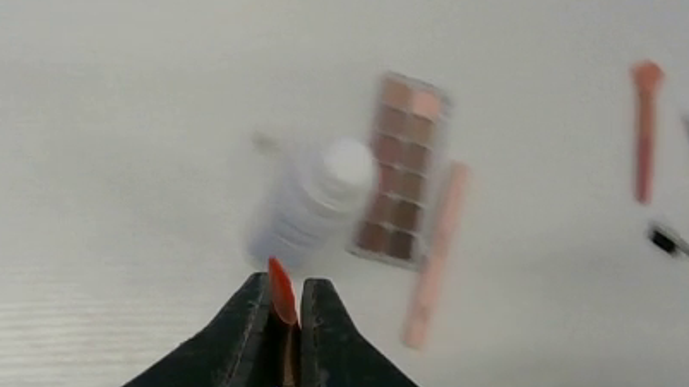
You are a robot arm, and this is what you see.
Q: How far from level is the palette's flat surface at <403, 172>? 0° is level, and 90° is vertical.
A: 1°.
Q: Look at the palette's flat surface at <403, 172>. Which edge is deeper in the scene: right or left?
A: Right.
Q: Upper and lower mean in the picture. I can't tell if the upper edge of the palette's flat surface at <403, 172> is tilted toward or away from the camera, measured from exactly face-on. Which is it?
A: Away.
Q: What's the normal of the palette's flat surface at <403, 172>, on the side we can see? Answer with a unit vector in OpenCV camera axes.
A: x=0.31, y=-0.29, z=-0.90
